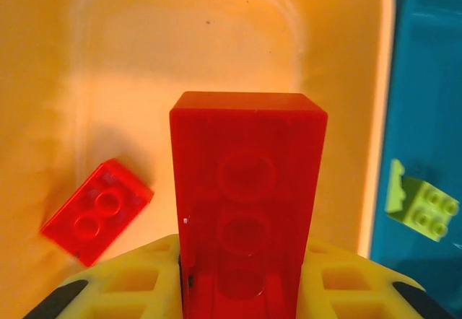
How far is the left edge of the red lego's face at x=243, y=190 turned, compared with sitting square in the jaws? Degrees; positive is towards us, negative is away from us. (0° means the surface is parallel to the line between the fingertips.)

2

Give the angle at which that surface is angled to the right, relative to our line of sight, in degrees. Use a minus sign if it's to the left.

3

